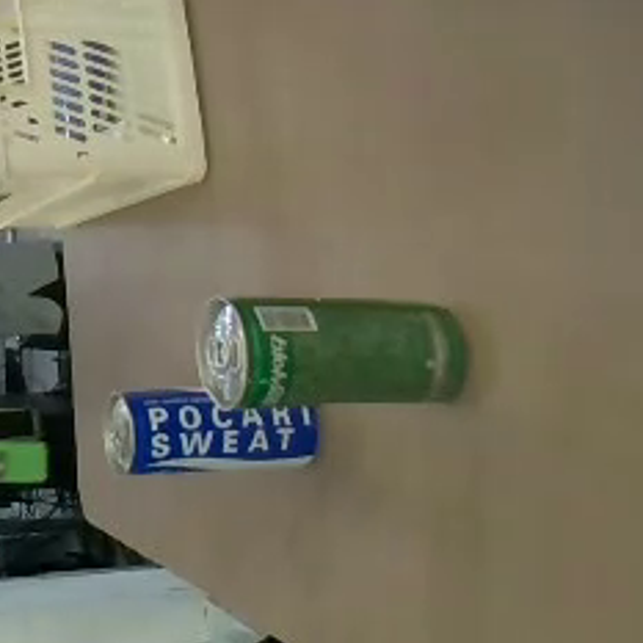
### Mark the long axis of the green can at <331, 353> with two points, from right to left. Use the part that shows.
<465, 361> and <197, 349>

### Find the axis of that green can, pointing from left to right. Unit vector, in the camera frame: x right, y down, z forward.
[0.86, 0.02, 0.50]

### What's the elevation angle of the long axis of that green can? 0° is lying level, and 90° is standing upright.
88°

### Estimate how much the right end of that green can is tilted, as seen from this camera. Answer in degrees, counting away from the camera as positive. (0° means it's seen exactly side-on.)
31

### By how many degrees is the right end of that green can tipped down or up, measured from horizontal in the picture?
down by 3°

